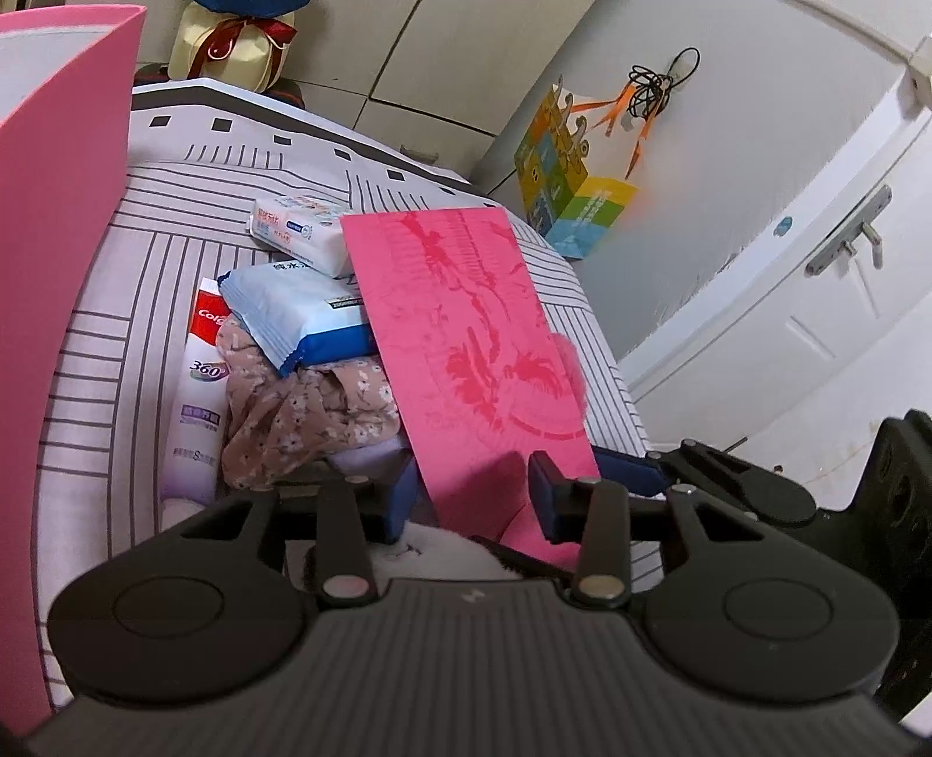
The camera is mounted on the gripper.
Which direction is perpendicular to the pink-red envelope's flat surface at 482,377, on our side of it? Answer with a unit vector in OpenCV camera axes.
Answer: (0.28, -0.21, -0.94)
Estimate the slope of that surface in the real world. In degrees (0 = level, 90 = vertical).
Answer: 27 deg
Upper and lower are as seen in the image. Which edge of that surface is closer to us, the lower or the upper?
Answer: The lower edge
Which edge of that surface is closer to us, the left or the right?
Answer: The left edge
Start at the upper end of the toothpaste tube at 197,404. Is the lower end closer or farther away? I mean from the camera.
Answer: Closer
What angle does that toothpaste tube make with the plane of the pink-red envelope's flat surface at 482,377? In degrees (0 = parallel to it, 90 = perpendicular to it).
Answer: 26 deg
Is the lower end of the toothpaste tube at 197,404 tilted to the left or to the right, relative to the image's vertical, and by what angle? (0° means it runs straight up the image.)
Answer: To the left by 6 deg
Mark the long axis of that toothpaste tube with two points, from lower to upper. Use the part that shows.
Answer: 192,529 and 217,280
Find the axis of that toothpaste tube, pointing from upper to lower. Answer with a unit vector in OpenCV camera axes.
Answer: (0.27, 0.78, -0.56)
